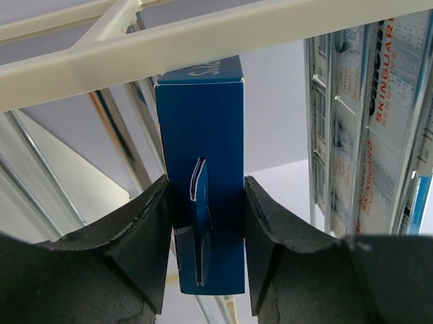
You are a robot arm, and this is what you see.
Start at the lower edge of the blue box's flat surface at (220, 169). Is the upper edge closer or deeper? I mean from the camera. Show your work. Normal (right, down, forward): (-0.07, 0.44, -0.89)
Result: Closer.
